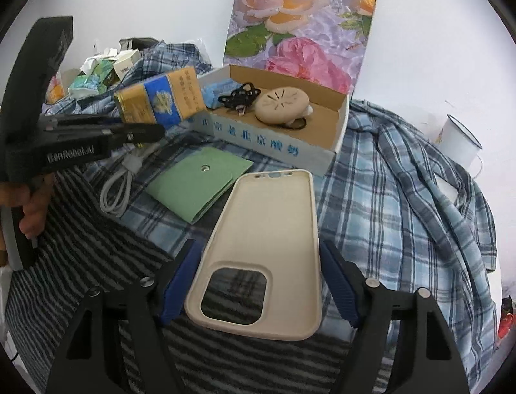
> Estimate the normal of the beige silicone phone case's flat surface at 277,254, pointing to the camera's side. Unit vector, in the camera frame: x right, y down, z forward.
(-0.02, -0.71, -0.70)
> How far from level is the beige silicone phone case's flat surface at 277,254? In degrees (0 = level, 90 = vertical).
9 deg
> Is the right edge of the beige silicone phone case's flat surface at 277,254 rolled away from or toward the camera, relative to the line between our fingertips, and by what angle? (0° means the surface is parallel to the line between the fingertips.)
1 deg toward the camera
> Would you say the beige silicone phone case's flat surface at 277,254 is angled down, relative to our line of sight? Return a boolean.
false
